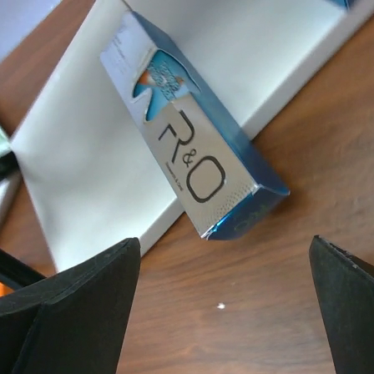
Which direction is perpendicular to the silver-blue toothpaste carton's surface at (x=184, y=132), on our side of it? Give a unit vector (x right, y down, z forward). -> [-0.62, -0.15, -0.77]
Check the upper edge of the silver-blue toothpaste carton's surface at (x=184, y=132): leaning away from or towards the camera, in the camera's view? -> Away.
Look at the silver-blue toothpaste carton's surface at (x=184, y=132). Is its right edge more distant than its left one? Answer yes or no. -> No.
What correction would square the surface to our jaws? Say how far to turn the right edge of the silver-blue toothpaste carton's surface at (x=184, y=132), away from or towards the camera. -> Turn it 31 degrees away from the camera.
